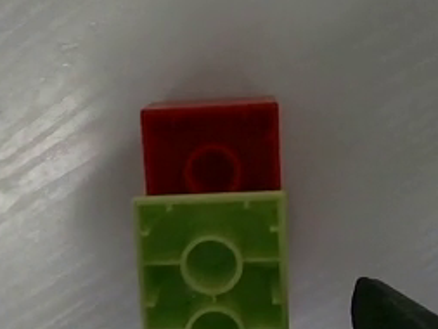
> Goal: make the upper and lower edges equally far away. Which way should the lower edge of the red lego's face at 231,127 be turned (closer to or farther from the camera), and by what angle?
turn it closer to the camera by 4 degrees
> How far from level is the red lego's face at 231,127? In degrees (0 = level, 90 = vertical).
3 degrees
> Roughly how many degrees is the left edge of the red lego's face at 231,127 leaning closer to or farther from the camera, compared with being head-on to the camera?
farther by 2 degrees
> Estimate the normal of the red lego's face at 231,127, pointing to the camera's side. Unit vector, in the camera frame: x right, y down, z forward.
[-0.06, 0.13, -0.99]
